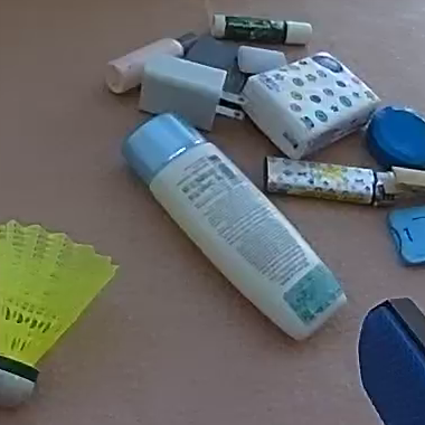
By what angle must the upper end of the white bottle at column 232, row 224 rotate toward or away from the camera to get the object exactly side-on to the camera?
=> turn it 15° toward the camera
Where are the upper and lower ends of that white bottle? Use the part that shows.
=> column 140, row 124 and column 324, row 323
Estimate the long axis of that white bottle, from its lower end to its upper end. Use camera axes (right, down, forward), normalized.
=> [-0.65, -0.71, 0.28]
